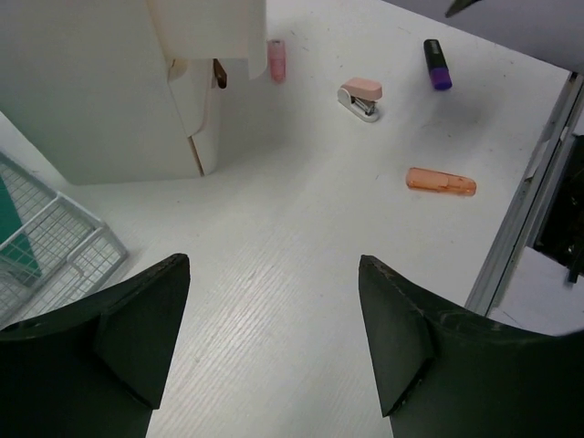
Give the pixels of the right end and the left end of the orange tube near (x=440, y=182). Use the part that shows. (x=477, y=188) and (x=405, y=177)
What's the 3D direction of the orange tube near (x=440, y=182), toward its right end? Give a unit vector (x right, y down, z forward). x=0.99, y=0.16, z=-0.05
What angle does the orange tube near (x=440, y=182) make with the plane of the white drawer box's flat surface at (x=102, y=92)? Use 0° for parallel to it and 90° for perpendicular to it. 14 degrees
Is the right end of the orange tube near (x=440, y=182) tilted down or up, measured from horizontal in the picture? down
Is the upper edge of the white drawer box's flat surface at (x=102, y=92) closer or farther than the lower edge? closer
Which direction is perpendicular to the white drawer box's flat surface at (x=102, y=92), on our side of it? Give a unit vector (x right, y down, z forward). x=0.08, y=0.88, z=-0.48
